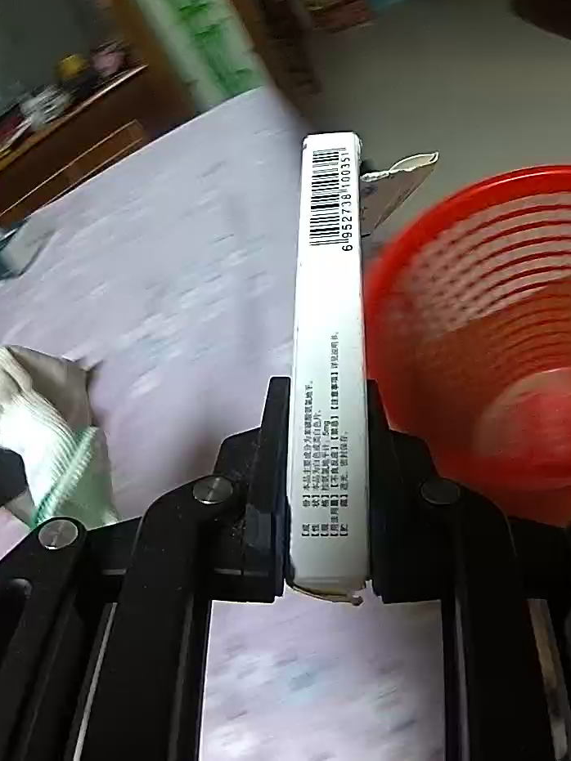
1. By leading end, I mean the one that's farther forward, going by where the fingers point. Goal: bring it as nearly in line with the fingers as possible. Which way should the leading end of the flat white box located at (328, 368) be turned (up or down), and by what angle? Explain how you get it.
Ends: upper (333, 131); lower (321, 603)
Axis, lower to upper (right, down, forward): x=0.07, y=-0.92, z=0.38
Fingers: x=0.05, y=-0.47, z=0.88
Result: turn it 39 degrees down
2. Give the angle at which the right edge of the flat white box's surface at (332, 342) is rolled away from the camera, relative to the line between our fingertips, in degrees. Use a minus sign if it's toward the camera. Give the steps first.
Normal (right, down, forward): x=-0.16, y=-0.38, z=-0.91
Line between the fingertips: x=1.00, y=0.01, z=-0.06
Result: -7
